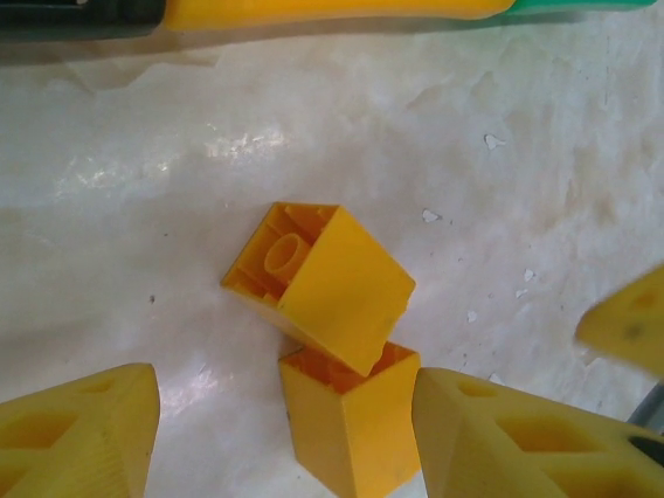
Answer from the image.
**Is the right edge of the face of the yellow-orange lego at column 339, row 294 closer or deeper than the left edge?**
Deeper.

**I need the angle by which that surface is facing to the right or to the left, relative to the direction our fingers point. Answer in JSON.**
{"direction": "right", "degrees": 34}

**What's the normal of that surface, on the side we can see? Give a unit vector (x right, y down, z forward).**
(0.62, 0.11, -0.78)

